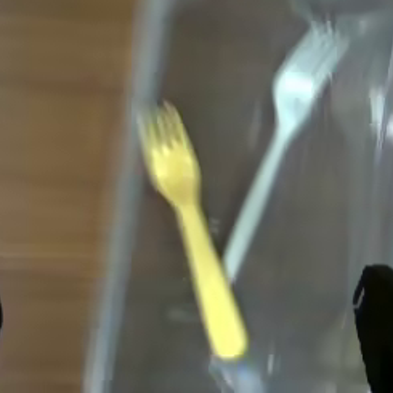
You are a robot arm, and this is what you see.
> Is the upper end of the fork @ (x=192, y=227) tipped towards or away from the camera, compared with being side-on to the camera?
Towards
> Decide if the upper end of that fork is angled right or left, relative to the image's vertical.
Left
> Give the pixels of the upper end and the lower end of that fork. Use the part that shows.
(x=155, y=107) and (x=234, y=358)
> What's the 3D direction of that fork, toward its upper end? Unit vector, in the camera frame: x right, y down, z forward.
(-0.29, -0.92, -0.25)
